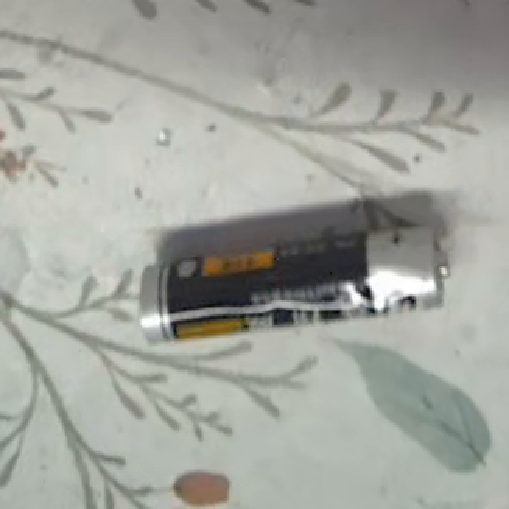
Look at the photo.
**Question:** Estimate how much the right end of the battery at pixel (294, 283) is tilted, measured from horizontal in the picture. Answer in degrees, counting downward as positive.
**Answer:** -8

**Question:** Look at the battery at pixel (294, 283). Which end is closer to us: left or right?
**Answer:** Right

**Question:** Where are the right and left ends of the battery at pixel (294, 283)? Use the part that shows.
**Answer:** (446, 261) and (139, 306)

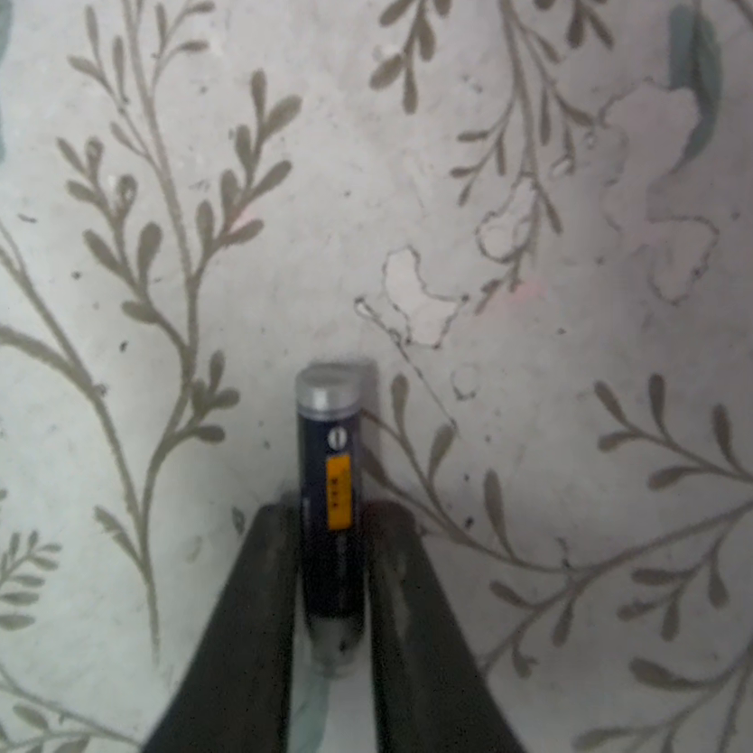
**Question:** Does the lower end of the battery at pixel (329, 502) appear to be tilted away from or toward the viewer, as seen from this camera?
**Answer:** Away

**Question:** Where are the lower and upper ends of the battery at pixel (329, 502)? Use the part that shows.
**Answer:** (335, 669) and (325, 362)

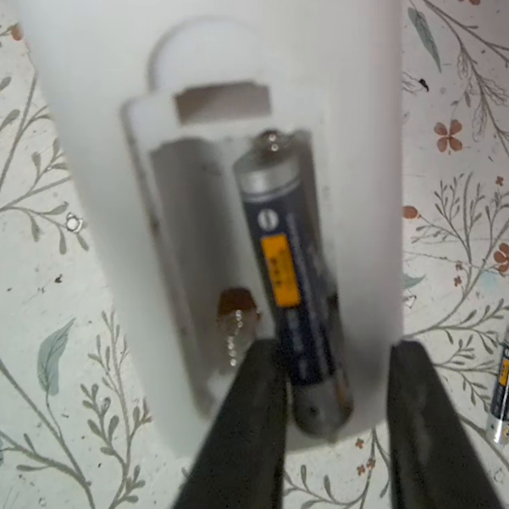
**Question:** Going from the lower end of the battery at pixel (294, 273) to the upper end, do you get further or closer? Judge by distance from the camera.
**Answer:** Closer

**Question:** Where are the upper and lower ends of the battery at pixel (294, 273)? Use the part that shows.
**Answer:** (264, 132) and (329, 437)

